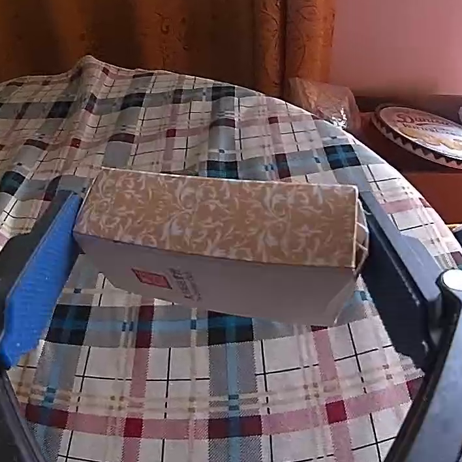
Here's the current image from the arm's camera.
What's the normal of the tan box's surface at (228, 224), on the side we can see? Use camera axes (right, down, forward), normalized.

x=-0.14, y=-0.44, z=-0.89

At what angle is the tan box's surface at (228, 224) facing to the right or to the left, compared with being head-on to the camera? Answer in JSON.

{"direction": "left", "degrees": 9}

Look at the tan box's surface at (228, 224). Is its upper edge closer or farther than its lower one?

Farther.

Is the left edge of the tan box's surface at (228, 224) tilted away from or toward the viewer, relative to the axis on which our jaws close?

Away.

